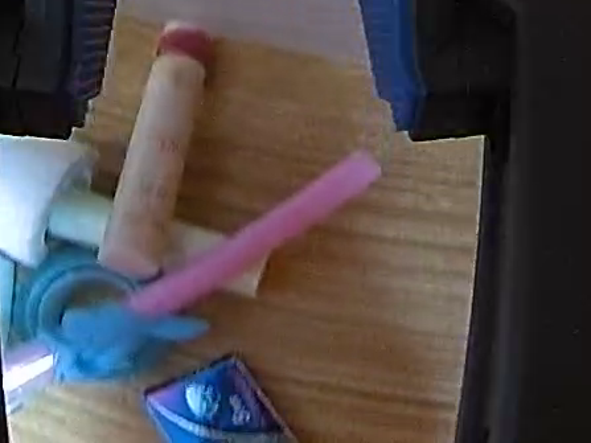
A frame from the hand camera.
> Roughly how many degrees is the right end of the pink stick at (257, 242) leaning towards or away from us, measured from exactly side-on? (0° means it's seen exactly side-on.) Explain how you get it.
Ends: right (376, 158); left (133, 315)
Axis, left to right (right, down, forward): (0.79, -0.60, 0.09)
Result: 3° away
